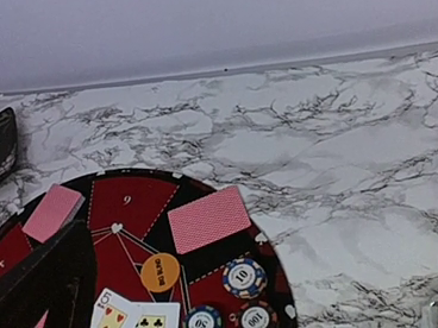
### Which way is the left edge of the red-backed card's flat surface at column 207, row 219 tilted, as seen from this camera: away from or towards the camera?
away from the camera

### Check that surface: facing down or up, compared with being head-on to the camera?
up

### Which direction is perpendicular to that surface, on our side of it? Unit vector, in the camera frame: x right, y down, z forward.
x=-0.33, y=-0.59, z=-0.74

